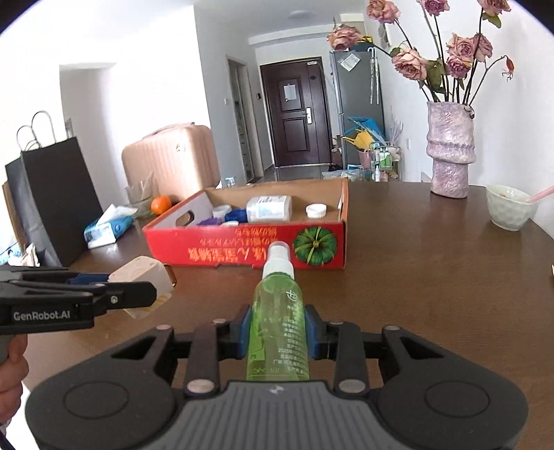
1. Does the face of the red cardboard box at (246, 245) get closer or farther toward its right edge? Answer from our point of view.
Closer.
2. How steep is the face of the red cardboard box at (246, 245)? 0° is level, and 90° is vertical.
89°.
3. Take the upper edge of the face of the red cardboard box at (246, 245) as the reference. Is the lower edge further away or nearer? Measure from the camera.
Further away.
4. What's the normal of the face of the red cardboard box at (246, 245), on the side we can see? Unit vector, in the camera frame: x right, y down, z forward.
[-0.24, 0.44, -0.87]
